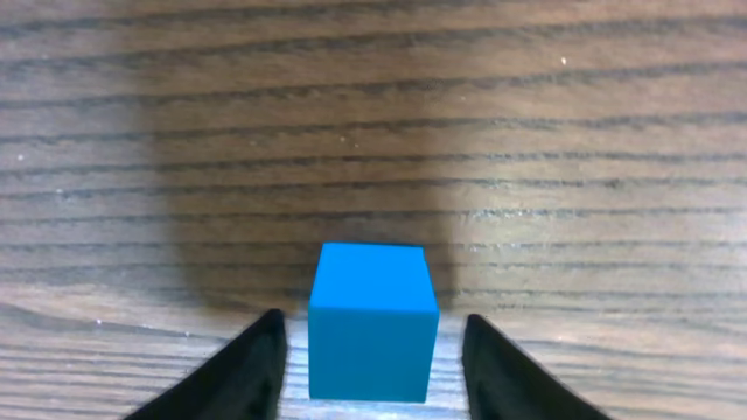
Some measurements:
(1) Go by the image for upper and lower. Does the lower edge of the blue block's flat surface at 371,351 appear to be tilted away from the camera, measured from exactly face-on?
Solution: yes
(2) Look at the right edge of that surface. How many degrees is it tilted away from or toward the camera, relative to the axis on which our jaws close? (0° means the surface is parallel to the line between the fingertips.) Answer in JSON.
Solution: {"direction": "away", "degrees": 3}
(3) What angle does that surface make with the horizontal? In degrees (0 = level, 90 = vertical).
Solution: 2°
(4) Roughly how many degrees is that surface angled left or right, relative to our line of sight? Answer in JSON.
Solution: {"direction": "right", "degrees": 3}
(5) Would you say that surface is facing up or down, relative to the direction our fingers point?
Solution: up
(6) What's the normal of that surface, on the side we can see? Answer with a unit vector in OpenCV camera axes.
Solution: [0.04, 0.33, -0.94]
